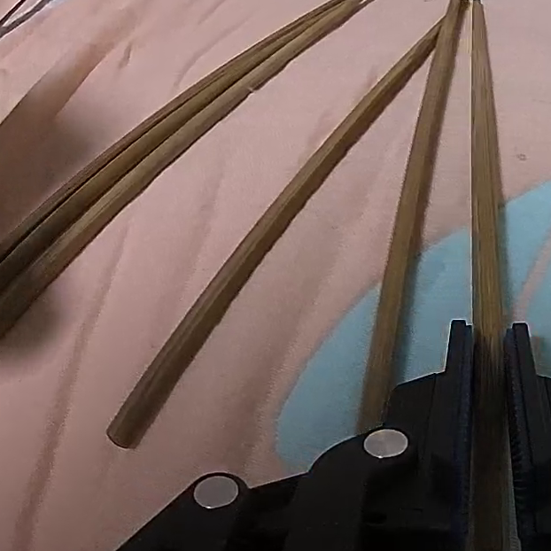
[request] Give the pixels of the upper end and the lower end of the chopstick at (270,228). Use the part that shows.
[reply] (445,23) and (118,445)
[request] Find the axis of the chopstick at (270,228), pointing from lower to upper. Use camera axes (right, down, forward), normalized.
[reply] (0.55, -0.75, 0.37)
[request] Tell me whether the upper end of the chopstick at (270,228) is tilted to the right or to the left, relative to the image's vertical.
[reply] to the right
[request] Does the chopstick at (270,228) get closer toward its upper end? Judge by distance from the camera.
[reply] no
